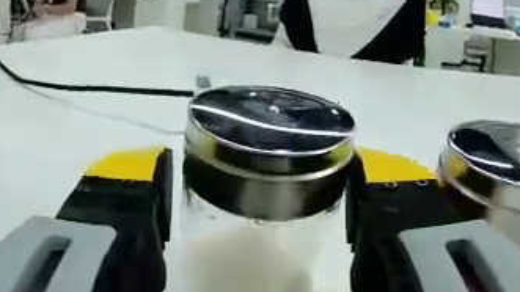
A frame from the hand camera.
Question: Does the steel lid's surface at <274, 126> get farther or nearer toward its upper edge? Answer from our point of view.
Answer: Farther.

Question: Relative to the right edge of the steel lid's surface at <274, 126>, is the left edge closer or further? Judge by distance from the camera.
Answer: Closer.

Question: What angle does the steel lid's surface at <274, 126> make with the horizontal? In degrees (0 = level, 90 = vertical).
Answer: 5 degrees.

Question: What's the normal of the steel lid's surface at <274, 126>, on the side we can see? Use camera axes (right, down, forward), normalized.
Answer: (0.13, -0.83, -0.54)

